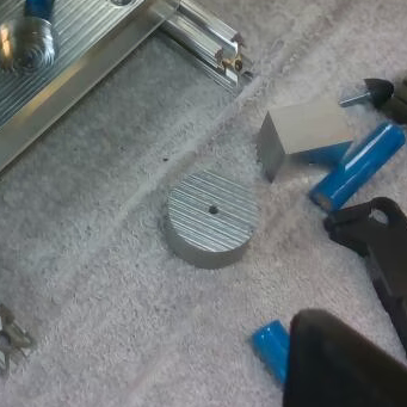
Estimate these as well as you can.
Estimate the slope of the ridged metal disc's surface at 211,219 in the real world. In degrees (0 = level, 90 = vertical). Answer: 2 degrees
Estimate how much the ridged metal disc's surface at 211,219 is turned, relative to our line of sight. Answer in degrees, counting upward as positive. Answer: 21
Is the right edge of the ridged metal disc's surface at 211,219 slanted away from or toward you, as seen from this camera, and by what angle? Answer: 6 degrees away
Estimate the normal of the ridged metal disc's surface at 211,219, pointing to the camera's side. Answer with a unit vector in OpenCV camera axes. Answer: [0.09, -0.38, -0.92]
